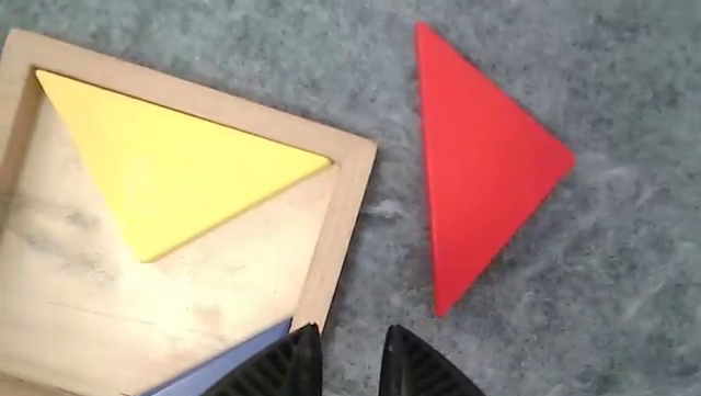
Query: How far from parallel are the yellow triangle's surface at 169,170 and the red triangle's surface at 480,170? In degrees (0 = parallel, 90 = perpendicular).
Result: 1 deg.
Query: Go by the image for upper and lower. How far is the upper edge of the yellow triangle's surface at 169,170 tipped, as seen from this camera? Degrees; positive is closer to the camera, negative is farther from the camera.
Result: -9
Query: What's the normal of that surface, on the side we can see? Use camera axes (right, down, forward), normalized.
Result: [0.00, -0.11, -0.99]
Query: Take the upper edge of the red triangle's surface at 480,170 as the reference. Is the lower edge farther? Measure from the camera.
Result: No.
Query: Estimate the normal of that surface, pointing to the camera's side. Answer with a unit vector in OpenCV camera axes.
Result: [0.01, -0.09, -1.00]
